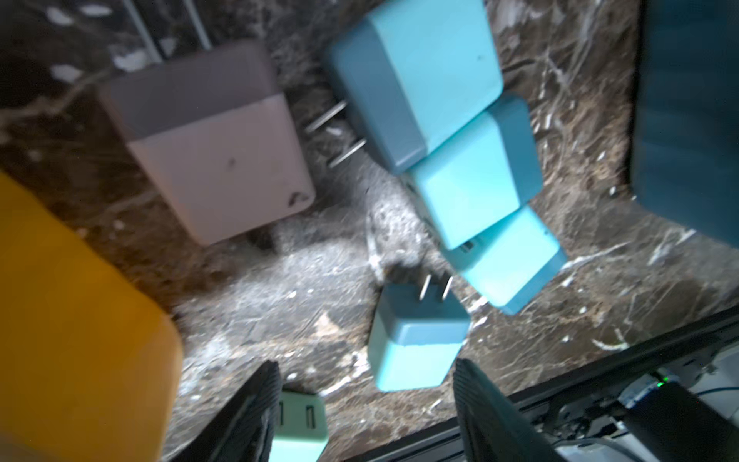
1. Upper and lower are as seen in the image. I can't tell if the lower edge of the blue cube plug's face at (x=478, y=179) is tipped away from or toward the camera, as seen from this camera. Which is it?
away
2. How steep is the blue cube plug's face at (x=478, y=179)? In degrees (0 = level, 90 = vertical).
2°
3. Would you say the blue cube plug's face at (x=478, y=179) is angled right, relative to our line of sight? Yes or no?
yes
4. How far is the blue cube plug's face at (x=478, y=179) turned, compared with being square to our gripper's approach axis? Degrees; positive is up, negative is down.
-1
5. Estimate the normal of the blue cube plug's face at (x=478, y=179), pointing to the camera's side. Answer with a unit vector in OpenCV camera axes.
[0.26, 0.47, -0.84]
